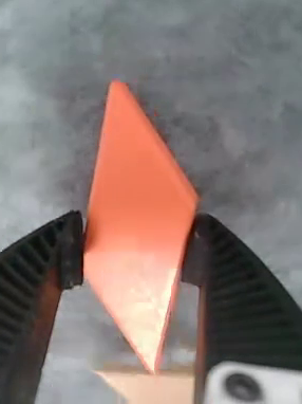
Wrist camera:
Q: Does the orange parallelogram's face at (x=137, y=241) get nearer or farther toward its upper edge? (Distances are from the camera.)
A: Nearer.
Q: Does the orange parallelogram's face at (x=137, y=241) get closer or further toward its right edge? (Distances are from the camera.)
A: Closer.
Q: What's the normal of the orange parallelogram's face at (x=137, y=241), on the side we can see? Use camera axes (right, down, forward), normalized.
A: (-0.29, 0.27, -0.92)
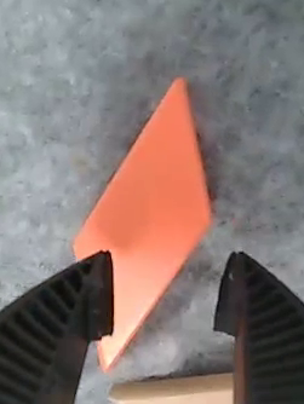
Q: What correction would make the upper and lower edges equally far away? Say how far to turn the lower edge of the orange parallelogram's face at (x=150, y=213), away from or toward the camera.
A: Turn it 8 deg toward the camera.
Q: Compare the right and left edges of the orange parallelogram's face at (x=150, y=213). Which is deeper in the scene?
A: The left edge.
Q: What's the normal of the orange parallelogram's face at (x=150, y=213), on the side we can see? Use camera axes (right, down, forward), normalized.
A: (-0.26, 0.11, -0.96)
